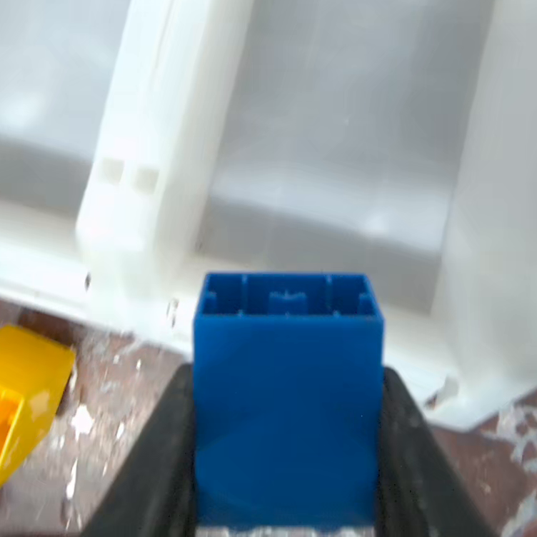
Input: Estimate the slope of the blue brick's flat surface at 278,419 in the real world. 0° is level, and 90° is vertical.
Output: 6 degrees
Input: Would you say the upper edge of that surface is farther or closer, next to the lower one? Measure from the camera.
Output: closer
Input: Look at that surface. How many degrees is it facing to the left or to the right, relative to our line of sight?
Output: 0 degrees
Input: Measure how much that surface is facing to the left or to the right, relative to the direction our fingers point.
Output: 1 degree to the left
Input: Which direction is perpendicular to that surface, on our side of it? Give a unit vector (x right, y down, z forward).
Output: x=-0.02, y=0.30, z=-0.95
